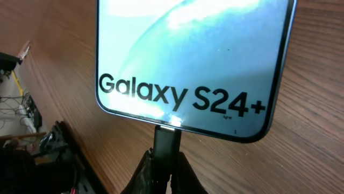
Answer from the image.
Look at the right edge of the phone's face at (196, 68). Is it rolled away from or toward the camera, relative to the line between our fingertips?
Toward.

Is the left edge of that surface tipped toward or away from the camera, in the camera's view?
Away.

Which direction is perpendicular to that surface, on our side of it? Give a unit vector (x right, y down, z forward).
[-0.29, 0.13, -0.95]

